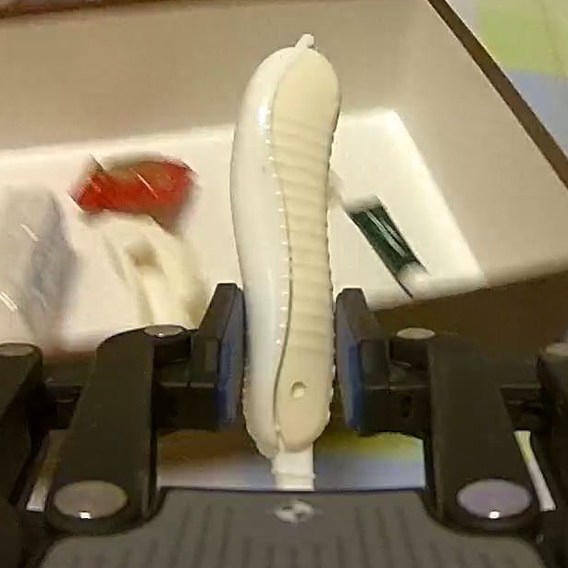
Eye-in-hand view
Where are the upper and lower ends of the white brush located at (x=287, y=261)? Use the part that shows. (x=289, y=34) and (x=286, y=487)
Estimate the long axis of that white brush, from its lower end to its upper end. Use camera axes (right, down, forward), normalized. (0.01, -0.91, 0.41)
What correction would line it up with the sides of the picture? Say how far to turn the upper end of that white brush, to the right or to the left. 0 degrees.
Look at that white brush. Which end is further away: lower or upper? Upper.
